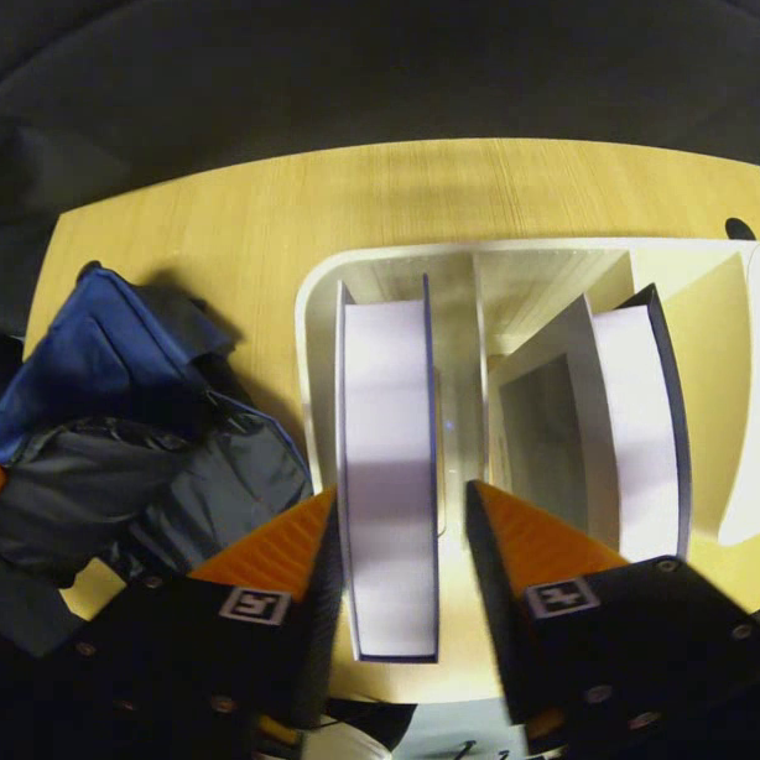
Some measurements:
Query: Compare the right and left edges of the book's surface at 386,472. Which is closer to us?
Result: Right.
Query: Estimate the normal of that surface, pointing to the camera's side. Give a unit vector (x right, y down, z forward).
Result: x=-0.17, y=-0.12, z=-0.98
